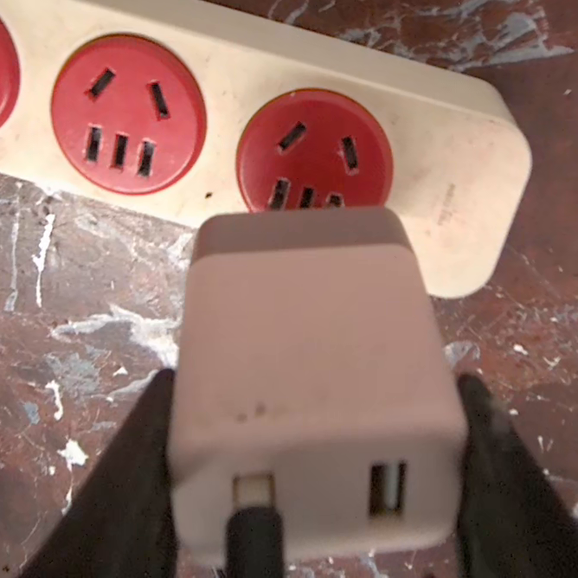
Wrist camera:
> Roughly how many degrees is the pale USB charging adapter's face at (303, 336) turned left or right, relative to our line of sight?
Left by 1 degree
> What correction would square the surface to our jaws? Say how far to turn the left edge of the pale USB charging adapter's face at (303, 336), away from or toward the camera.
Turn it toward the camera by 1 degree
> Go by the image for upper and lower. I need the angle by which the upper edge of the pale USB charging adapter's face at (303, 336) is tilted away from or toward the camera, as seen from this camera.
Away by 41 degrees
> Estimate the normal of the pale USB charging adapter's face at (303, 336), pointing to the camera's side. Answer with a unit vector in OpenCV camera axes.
(-0.03, -0.70, -0.72)
